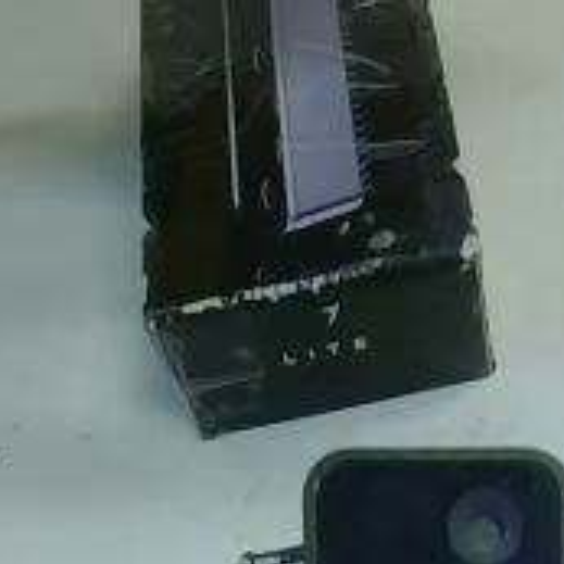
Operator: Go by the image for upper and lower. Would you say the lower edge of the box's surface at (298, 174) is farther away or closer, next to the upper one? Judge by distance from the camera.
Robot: Closer
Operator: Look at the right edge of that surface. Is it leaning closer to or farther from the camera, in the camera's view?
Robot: Closer
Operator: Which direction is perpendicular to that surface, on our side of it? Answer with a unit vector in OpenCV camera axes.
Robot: x=-0.25, y=-0.75, z=-0.61
